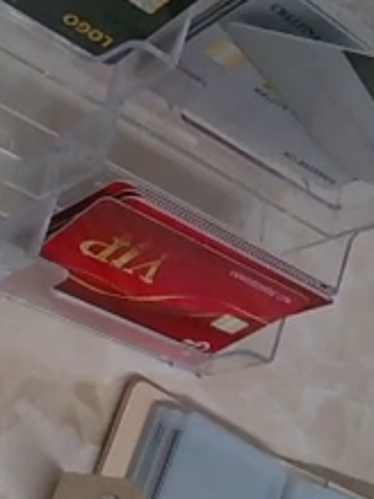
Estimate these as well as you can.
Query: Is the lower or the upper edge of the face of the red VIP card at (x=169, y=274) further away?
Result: Lower.
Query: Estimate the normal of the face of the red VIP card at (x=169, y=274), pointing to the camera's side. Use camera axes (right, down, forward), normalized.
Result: x=0.06, y=0.81, z=-0.59
